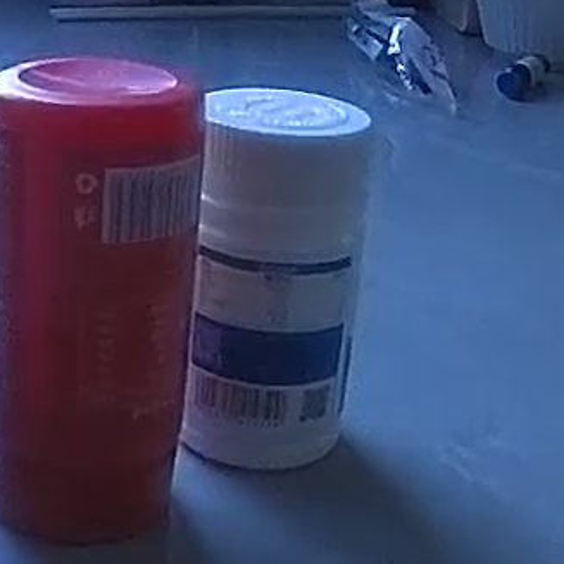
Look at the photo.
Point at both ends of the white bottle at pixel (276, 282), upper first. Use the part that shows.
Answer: (290, 90) and (255, 473)
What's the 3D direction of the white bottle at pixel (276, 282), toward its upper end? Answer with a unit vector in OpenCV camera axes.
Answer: x=0.10, y=-0.93, z=-0.34
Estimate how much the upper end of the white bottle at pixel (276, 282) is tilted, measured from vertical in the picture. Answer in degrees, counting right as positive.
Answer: 5
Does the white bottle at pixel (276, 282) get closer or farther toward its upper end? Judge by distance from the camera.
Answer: closer
